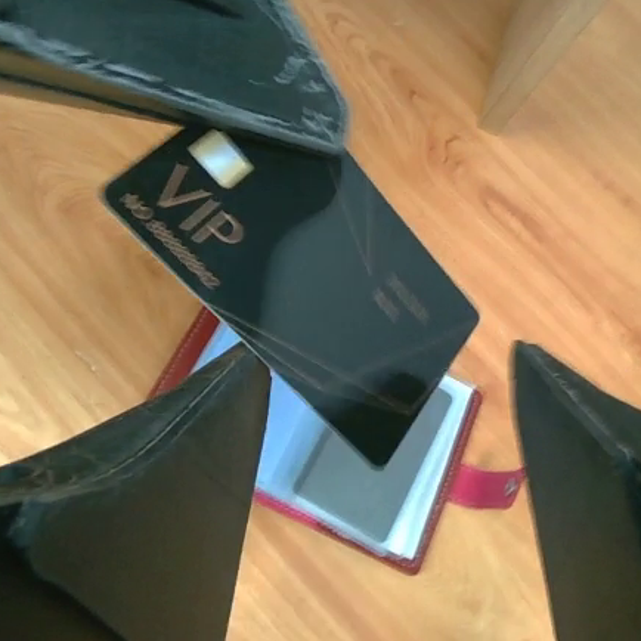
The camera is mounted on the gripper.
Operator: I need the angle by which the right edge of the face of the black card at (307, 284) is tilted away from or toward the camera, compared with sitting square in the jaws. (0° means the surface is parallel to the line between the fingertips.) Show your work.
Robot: Normal (right, down, forward): x=0.35, y=-0.12, z=-0.93
Line between the fingertips: x=0.99, y=0.00, z=-0.13
Result: 28° away
